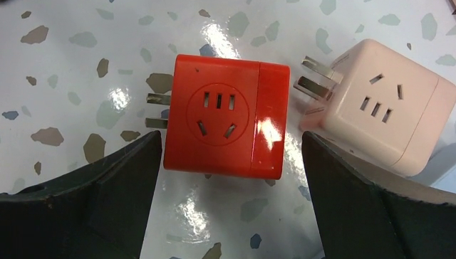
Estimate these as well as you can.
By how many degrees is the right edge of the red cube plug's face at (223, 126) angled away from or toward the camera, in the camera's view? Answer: Toward by 1 deg.
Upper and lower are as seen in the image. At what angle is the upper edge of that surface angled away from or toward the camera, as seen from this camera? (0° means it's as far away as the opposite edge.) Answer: Away by 1 deg.
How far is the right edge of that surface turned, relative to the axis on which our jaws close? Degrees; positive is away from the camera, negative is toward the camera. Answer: 1
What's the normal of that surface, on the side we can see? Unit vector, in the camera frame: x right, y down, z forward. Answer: (-0.01, -0.01, -1.00)
